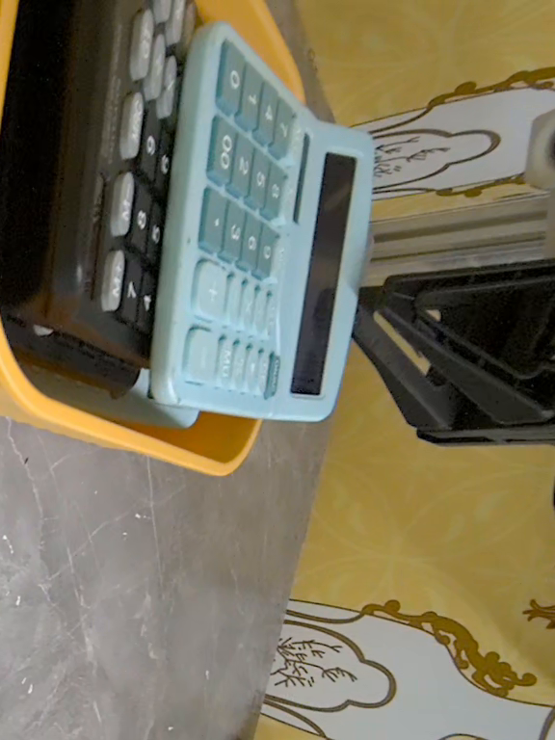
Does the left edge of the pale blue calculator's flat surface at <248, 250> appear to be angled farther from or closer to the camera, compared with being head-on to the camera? Closer to the camera
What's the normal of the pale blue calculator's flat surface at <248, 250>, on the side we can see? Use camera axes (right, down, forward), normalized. x=0.95, y=0.01, z=-0.32
